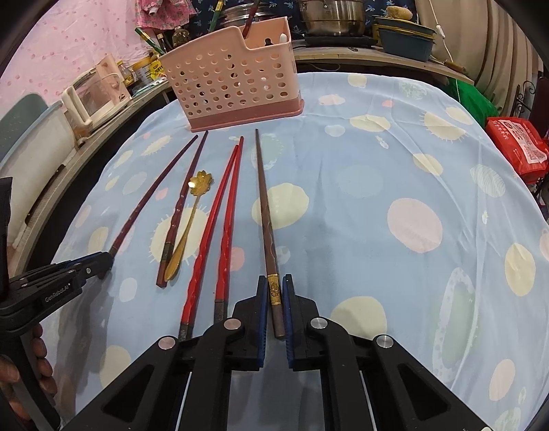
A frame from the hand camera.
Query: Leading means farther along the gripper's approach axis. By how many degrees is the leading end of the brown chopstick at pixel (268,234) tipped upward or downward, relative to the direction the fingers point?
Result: 37° up
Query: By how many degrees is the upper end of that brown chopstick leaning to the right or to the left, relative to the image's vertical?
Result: 7° left
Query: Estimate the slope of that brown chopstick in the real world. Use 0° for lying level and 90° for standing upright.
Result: 2°
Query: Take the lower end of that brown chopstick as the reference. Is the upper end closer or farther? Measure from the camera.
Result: farther
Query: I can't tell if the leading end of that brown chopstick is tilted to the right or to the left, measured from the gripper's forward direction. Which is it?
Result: left
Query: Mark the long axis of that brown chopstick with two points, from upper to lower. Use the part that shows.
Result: (256,129) and (281,339)
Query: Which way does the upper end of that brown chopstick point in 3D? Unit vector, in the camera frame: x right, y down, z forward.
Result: (-0.11, -0.73, 0.67)
